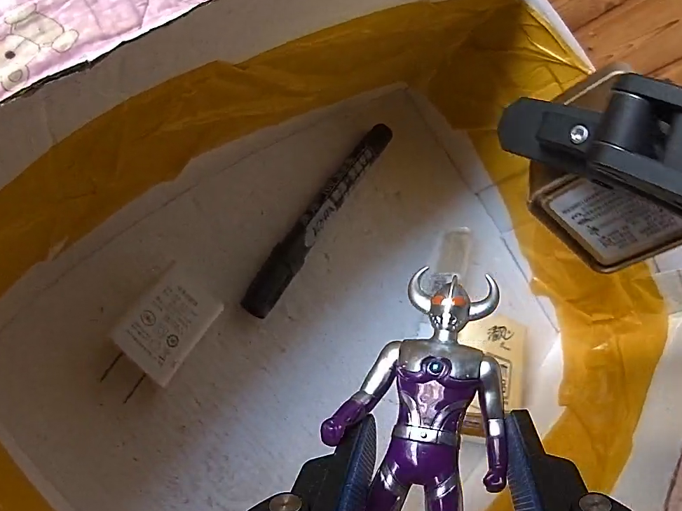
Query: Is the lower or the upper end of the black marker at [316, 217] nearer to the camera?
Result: Lower
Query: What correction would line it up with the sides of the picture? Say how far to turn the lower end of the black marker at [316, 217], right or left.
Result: Turn it right by 36 deg
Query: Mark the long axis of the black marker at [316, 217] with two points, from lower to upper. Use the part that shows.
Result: [250, 313] and [387, 126]
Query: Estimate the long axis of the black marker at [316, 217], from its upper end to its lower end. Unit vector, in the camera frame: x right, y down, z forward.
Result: [-0.47, 0.73, -0.50]
